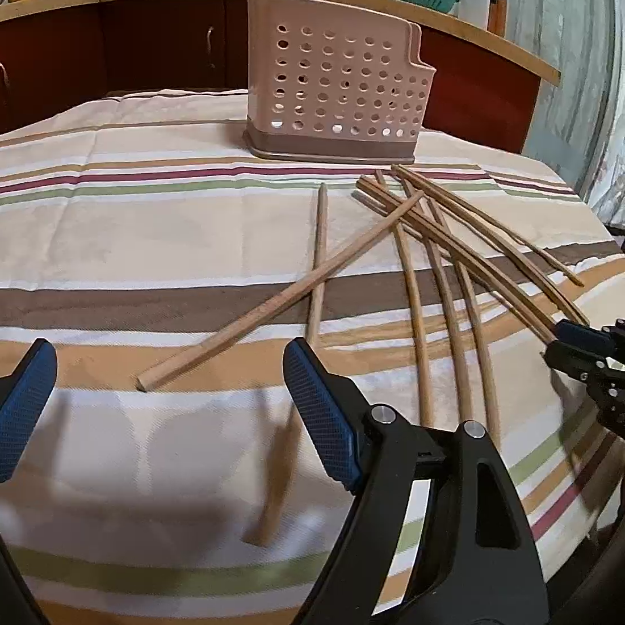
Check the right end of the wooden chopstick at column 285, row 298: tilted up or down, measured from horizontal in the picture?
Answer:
Up
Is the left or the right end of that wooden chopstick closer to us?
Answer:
The left end
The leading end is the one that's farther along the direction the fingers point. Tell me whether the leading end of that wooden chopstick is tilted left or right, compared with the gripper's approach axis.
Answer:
Right
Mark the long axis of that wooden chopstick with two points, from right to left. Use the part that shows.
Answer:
column 423, row 194 and column 137, row 388
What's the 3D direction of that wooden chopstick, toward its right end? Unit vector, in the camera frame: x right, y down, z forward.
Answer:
(0.67, -0.49, 0.56)
